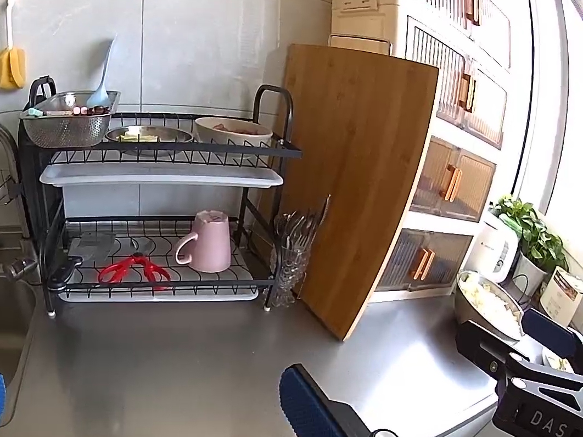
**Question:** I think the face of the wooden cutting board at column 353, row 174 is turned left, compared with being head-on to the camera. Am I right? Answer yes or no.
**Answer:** yes

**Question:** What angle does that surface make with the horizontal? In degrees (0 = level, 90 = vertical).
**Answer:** 85 degrees

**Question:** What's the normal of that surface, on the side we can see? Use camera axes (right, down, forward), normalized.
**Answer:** [-0.72, 0.01, -0.69]

